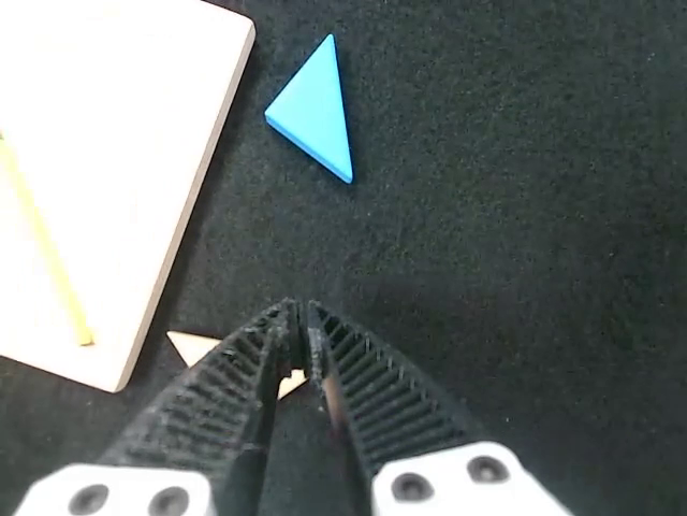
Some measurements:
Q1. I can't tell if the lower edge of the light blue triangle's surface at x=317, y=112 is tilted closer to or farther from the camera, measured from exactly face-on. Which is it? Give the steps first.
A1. Normal (right, down, forward): x=0.08, y=-0.07, z=-0.99
Result: closer

